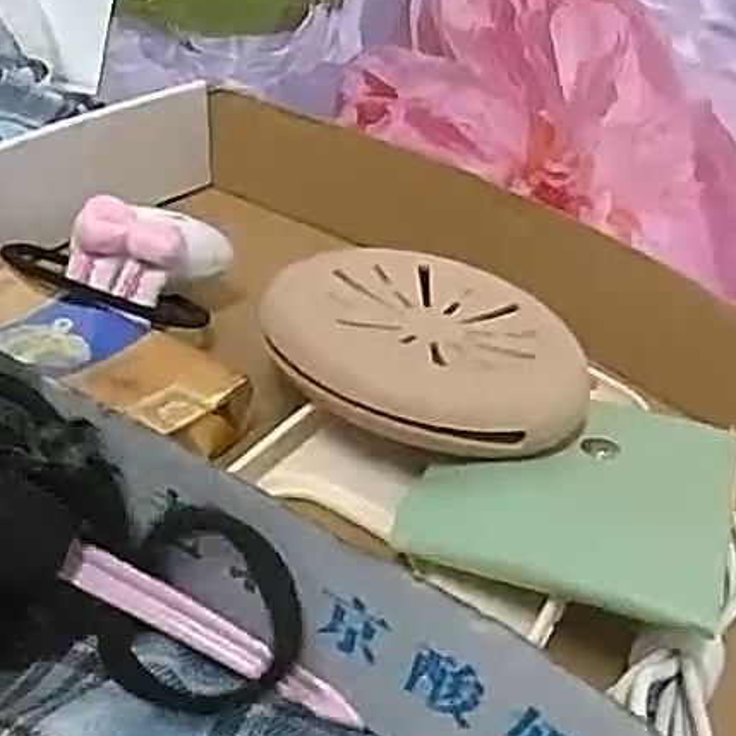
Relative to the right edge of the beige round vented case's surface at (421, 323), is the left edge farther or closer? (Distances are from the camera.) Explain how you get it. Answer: Normal (right, down, forward): x=0.13, y=-0.85, z=-0.52
Result: closer
